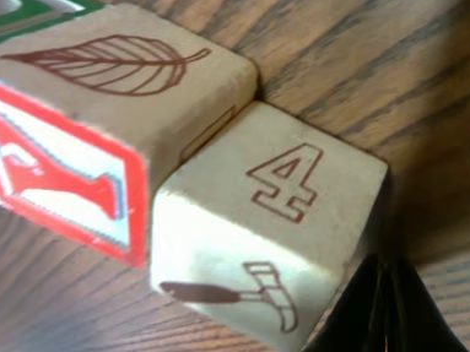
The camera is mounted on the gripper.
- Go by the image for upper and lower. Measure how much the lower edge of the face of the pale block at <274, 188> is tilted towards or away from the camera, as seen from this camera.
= 41 deg towards
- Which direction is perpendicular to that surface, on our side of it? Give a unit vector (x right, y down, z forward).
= [0.14, -0.66, -0.74]
